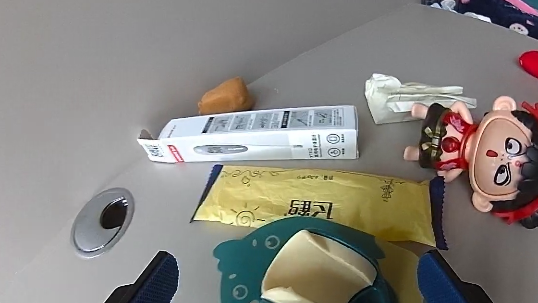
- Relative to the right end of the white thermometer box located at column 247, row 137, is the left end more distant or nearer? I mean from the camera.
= More distant
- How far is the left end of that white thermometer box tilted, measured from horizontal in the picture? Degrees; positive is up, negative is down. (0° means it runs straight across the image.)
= -4
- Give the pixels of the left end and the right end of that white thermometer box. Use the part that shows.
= column 138, row 147 and column 358, row 132
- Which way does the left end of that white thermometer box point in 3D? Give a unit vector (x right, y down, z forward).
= x=-0.97, y=0.04, z=0.25
